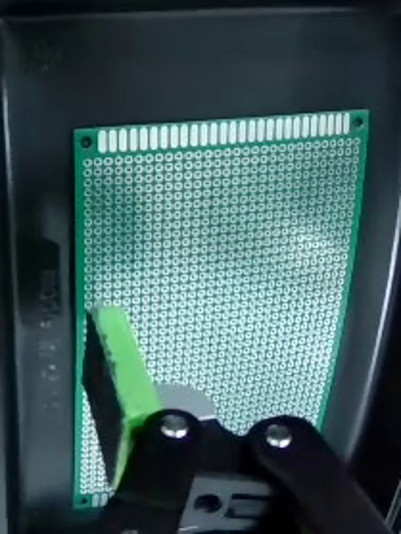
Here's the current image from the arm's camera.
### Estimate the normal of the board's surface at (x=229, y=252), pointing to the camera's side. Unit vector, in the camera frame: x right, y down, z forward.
(0.33, 0.44, -0.84)

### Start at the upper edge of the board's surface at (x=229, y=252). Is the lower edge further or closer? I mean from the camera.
further

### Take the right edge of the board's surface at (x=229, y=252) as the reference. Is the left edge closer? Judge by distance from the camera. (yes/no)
yes

